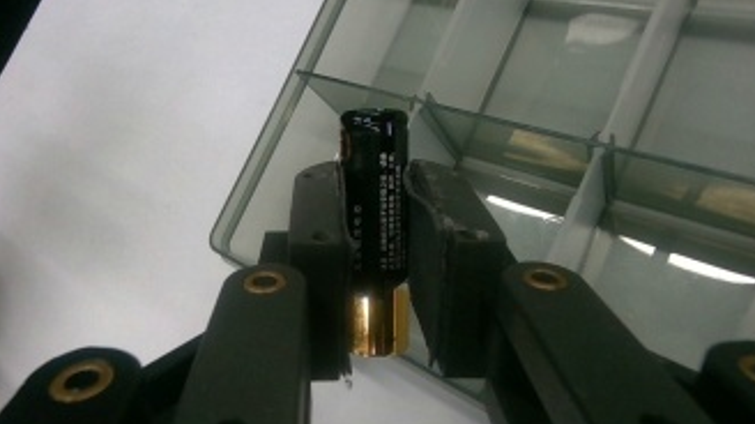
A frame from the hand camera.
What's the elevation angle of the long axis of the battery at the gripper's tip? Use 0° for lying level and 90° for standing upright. 18°.
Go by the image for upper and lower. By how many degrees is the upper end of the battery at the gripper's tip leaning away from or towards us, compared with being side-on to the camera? 3° towards us.
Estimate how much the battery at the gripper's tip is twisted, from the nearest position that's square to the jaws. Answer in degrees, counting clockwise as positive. -3
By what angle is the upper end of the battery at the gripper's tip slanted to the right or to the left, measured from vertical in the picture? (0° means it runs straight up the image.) 3° to the left.
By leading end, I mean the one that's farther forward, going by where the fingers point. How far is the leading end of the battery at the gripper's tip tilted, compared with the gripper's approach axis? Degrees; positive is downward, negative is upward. -73
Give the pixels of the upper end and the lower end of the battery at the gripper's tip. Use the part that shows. <371, 108> and <383, 355>
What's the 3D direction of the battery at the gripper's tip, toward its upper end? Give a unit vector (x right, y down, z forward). [-0.05, -1.00, -0.01]
